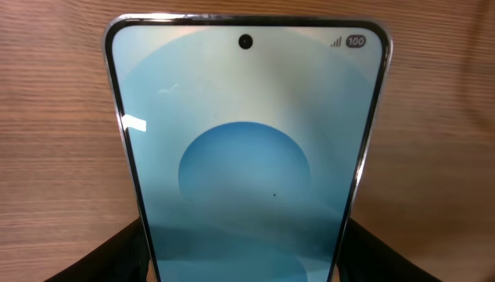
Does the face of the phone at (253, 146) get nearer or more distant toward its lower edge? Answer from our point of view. More distant.
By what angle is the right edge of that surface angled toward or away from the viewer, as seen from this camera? Away by 2 degrees.
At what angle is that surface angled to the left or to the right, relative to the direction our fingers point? 0 degrees.
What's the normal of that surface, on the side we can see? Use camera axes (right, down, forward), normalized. x=0.01, y=0.39, z=-0.92
